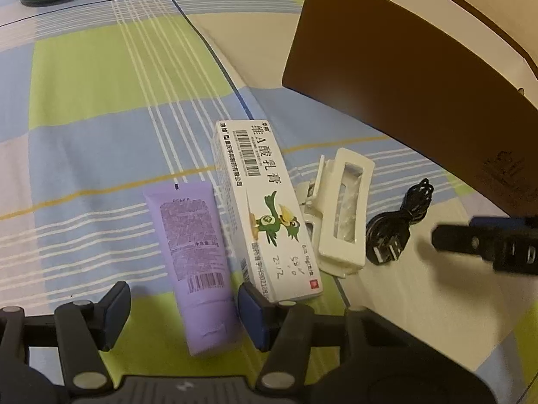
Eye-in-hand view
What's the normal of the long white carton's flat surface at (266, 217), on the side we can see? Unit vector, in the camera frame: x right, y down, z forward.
x=0.27, y=-0.50, z=-0.83
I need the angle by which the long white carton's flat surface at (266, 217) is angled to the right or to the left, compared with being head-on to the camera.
17° right.
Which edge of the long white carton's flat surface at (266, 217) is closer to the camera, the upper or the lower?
Lower.
